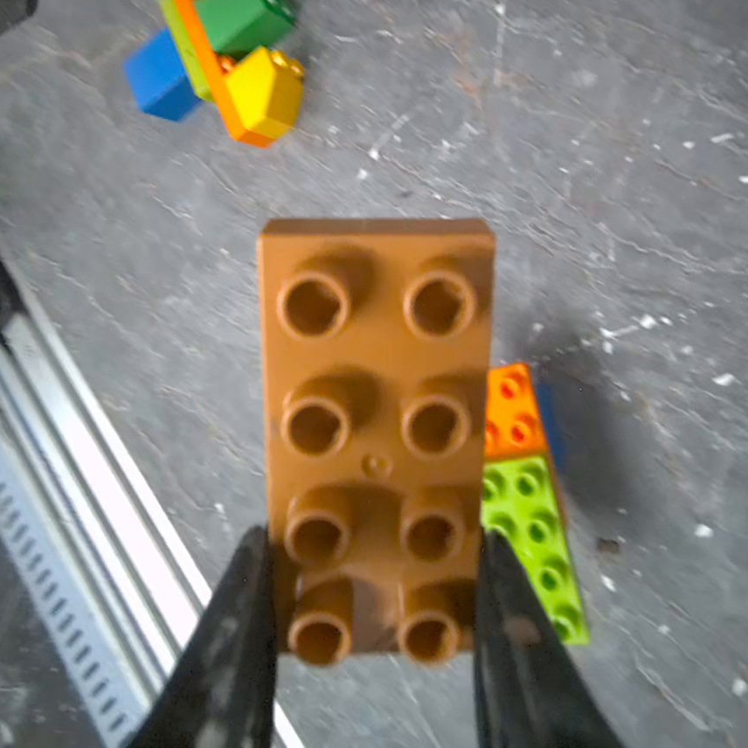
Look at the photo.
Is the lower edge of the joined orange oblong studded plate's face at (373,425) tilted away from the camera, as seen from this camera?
yep
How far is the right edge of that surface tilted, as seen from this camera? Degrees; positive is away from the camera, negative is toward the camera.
3
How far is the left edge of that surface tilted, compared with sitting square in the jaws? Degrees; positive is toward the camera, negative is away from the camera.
4
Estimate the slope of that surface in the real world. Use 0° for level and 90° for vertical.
29 degrees
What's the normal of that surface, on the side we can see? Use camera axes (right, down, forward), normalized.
(0.04, 0.41, -0.91)
